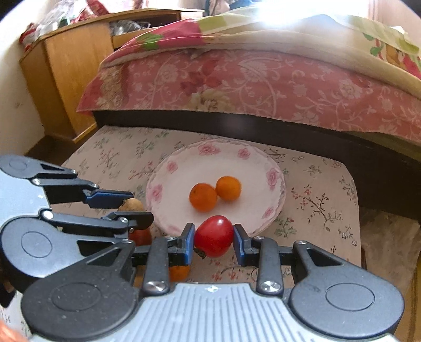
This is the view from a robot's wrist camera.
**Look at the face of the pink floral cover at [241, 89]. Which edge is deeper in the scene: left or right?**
The left edge.

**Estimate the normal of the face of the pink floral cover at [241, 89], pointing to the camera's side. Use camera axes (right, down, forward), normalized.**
(-0.39, 0.34, -0.86)

